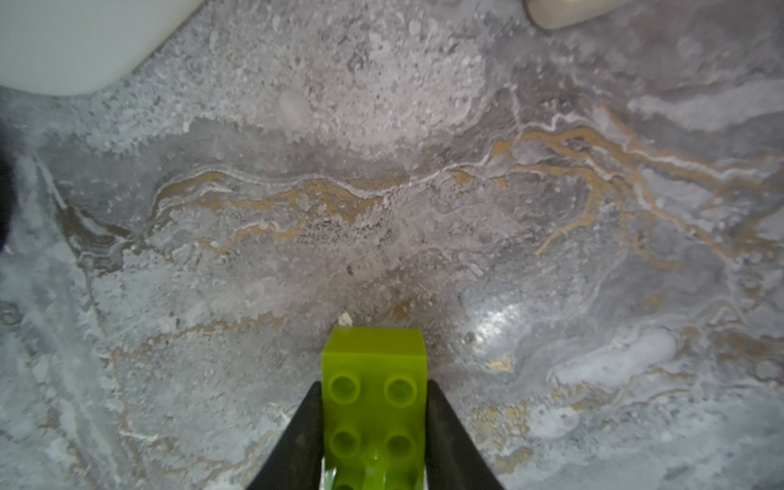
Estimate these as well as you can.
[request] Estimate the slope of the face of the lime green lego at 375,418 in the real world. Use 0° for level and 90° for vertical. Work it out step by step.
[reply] Normal (right, down, forward): [0.01, 0.04, -1.00]
Up: [-0.02, 0.14, -0.99]
Result: 6 degrees
